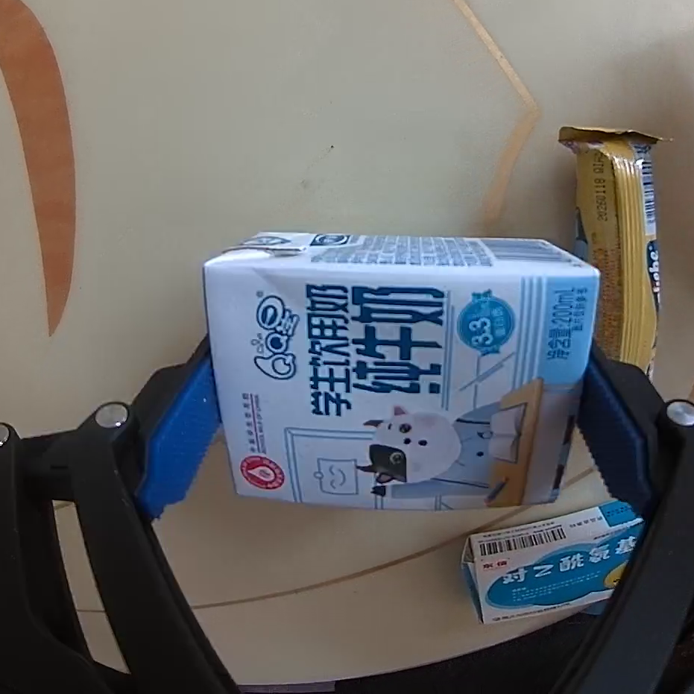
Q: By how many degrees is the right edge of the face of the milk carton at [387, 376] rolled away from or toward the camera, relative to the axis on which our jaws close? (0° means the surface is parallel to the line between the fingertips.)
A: toward by 1°
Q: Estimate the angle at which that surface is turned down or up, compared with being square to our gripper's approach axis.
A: up by 11°
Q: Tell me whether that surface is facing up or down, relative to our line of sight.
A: down
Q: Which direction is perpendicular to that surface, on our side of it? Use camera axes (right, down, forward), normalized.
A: [-0.12, 0.38, -0.92]
